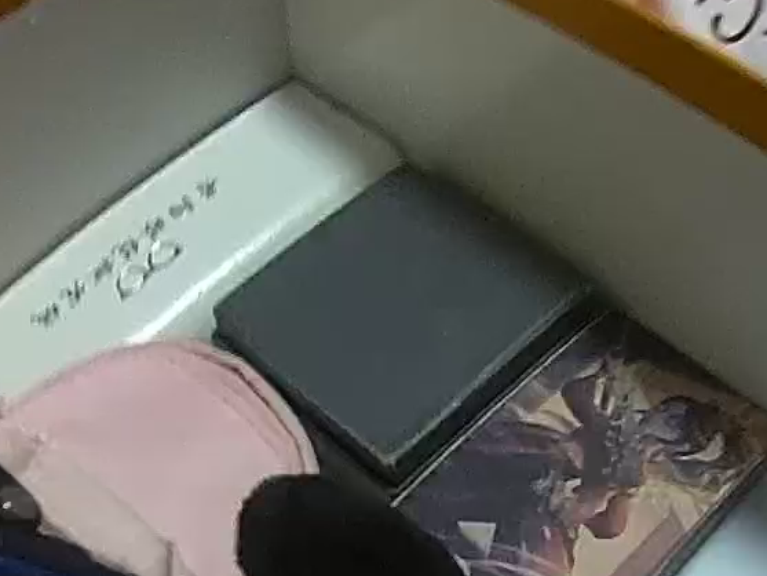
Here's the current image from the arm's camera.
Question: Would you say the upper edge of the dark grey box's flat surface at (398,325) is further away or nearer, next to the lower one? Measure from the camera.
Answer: Further away.

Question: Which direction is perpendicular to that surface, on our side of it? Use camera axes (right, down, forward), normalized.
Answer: x=-0.09, y=-0.65, z=-0.76

